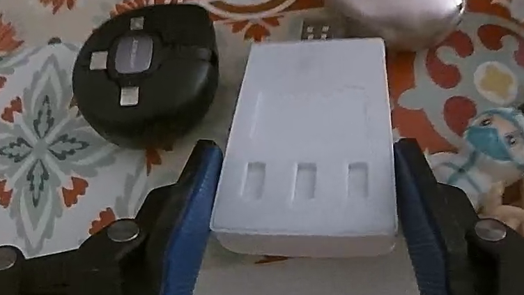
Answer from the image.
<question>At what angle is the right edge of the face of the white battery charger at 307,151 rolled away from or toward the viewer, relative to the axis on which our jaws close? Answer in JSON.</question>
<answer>{"direction": "toward", "degrees": 7}</answer>
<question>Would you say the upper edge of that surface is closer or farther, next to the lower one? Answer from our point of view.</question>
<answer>farther</answer>
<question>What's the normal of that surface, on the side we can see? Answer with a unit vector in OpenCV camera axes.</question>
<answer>x=-0.18, y=-0.56, z=-0.81</answer>
